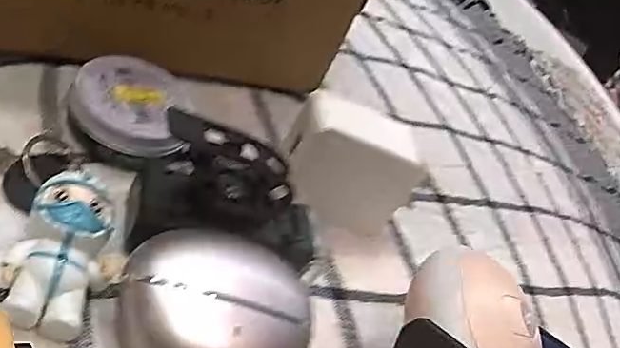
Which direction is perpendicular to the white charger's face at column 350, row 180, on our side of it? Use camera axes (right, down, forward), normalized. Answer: [0.14, 0.69, -0.71]
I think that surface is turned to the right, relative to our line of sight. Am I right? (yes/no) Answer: yes
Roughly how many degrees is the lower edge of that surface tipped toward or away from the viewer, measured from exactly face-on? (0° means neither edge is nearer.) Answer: 45° away
